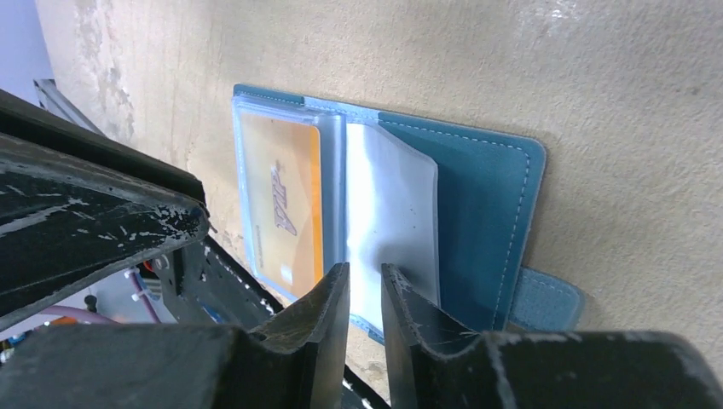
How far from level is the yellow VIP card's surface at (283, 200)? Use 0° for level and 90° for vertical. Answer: 4°
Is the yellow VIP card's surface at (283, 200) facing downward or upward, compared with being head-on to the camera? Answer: Downward
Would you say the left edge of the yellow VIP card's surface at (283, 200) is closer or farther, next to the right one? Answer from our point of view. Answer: Farther
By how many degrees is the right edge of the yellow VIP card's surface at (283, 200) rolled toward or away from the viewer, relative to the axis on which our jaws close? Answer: 45° toward the viewer
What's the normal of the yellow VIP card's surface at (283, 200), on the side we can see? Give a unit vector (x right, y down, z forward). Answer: [-0.72, 0.27, -0.64]
